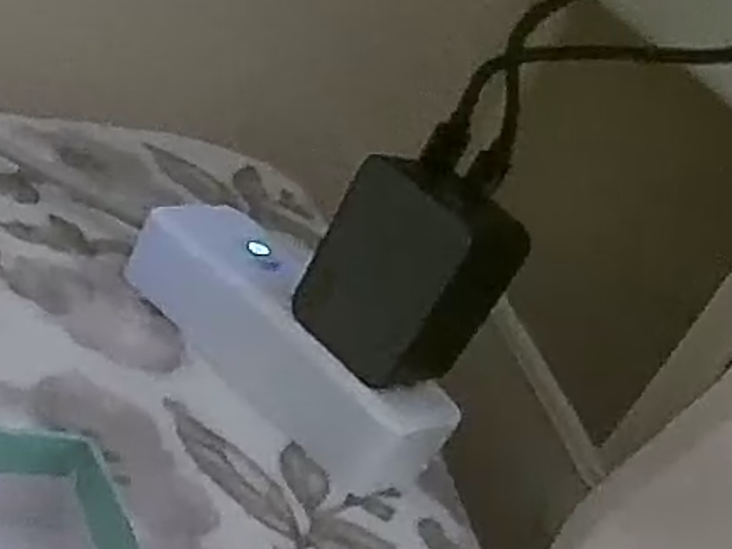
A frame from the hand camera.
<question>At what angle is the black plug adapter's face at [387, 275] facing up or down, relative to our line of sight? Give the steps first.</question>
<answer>Normal (right, down, forward): [-0.53, 0.10, -0.84]
Result: 6° down</answer>
